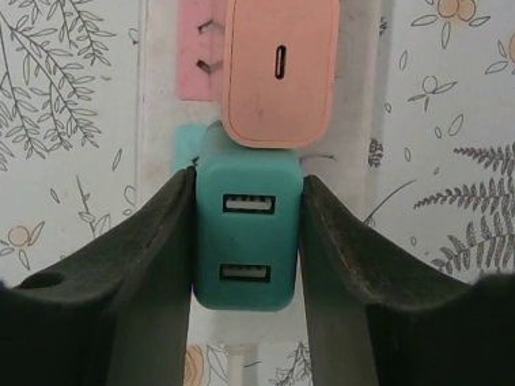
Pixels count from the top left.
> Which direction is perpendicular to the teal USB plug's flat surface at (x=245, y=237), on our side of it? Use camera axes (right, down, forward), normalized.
(0.08, 0.28, -0.96)
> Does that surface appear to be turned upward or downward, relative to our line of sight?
Down
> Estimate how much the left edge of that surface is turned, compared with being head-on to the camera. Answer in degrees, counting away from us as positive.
-4
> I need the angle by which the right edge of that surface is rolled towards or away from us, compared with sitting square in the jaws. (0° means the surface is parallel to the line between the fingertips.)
Away by 5°
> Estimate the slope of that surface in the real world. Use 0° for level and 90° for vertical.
5°
